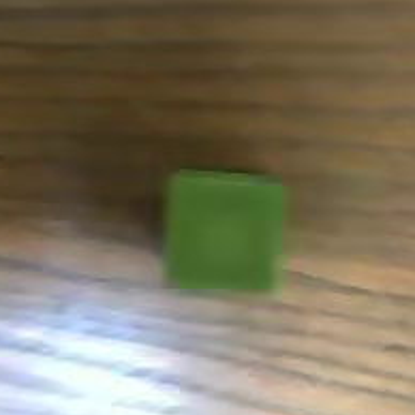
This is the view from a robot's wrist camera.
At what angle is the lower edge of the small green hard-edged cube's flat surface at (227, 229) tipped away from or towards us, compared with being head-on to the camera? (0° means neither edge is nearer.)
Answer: 2 degrees away
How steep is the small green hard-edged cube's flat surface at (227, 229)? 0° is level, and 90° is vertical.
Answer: 5 degrees
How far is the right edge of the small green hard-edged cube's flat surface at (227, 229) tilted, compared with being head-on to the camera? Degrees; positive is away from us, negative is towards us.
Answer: 4
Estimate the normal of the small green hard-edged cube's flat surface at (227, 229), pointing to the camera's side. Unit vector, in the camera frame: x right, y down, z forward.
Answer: [0.05, 0.00, -1.00]
